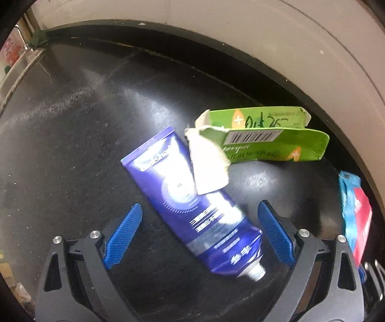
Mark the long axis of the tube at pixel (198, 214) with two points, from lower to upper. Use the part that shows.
(262, 277) and (140, 144)
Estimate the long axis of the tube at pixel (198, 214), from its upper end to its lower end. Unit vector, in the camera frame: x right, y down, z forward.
x=0.65, y=0.75, z=-0.13
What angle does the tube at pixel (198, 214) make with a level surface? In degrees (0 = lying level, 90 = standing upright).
0°
